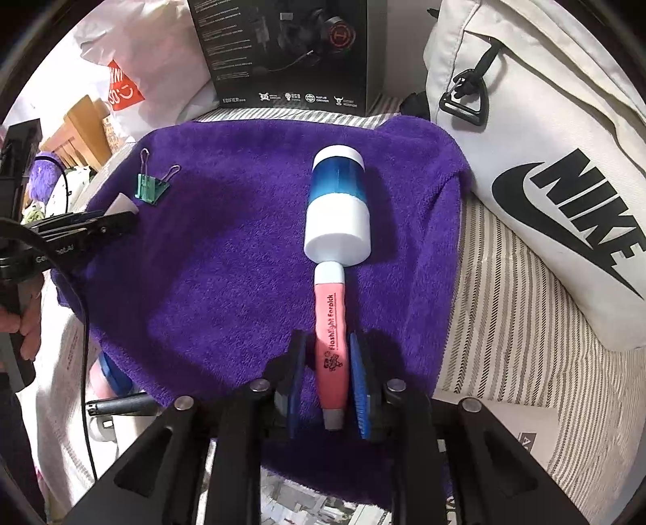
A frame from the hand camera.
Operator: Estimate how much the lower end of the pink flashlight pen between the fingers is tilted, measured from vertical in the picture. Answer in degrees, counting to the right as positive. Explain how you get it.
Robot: Ends: lower (x=334, y=430); upper (x=328, y=282)
Result: 2
